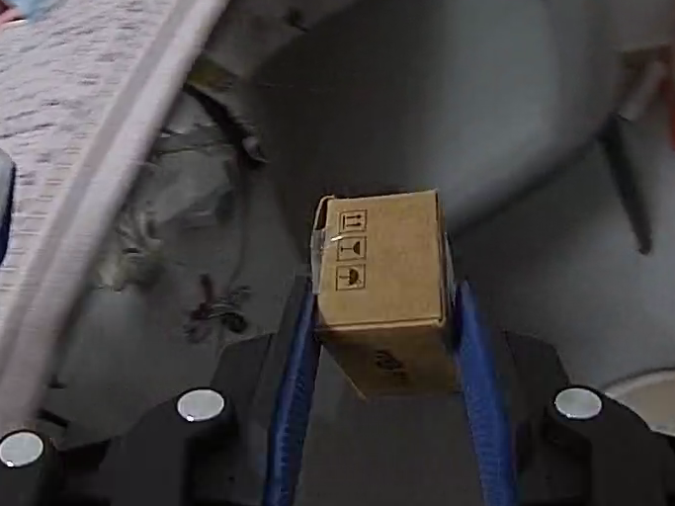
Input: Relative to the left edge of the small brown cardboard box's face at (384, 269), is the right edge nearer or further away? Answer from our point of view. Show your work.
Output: Normal (right, down, forward): x=-0.24, y=-0.48, z=-0.85
Result: Nearer.
